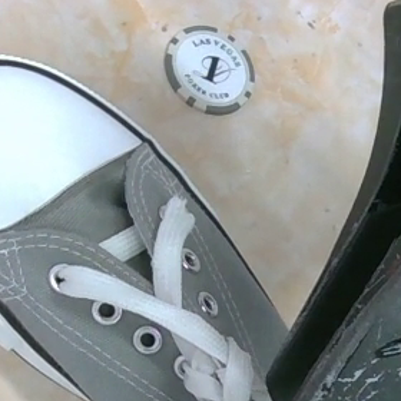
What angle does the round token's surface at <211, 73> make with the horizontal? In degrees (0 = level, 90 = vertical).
0°
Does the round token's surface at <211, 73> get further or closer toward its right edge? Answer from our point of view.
further
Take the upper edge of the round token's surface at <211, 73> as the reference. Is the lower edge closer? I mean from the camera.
yes
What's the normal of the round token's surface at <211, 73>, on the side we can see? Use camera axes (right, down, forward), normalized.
(0.26, -0.34, -0.91)
